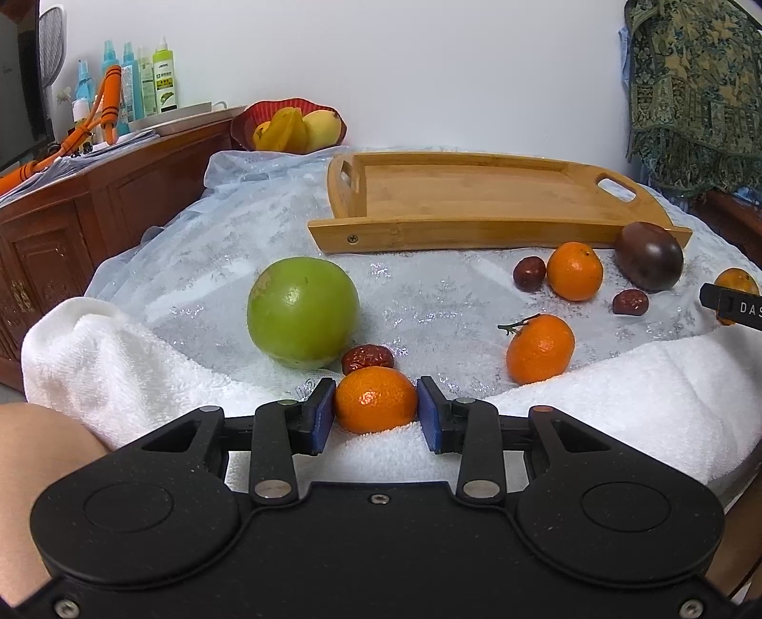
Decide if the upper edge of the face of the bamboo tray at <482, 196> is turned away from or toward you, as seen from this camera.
Away from me
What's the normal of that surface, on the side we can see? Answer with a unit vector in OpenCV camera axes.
(-0.02, -0.80, -0.59)
